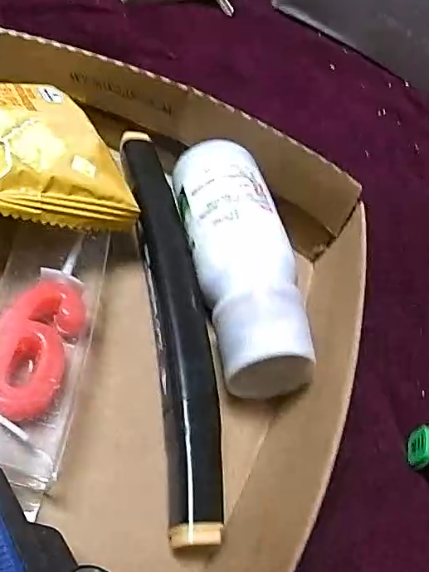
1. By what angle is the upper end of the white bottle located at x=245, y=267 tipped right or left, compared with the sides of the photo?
16° left.
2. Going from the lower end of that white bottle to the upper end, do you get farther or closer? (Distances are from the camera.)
Farther.
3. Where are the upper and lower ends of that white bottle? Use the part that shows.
x=201, y=142 and x=273, y=396
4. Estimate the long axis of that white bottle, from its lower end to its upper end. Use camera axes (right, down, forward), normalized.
[-0.21, -0.85, 0.48]
